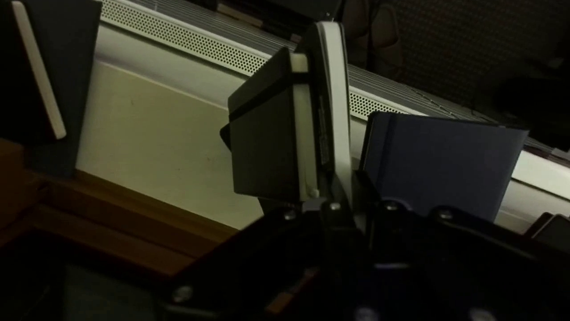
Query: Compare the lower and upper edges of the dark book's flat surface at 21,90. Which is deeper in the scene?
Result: the lower edge
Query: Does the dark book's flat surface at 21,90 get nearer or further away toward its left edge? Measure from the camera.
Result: further away
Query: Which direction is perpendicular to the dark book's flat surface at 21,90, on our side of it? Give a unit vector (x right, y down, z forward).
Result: [-0.10, 0.35, -0.93]
